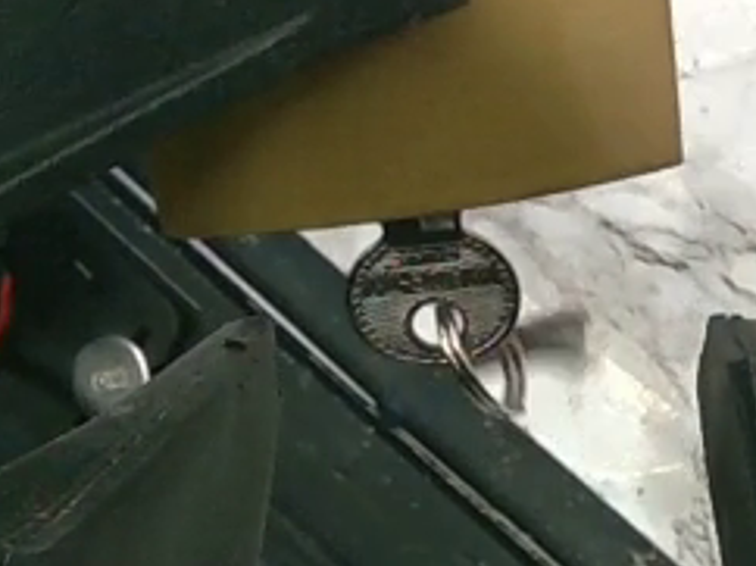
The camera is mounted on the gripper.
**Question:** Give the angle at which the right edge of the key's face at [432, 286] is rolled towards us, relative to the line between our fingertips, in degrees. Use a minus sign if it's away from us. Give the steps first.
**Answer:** Normal (right, down, forward): [-0.08, 0.46, -0.88]
Line between the fingertips: [0.99, -0.01, -0.15]
Result: -3

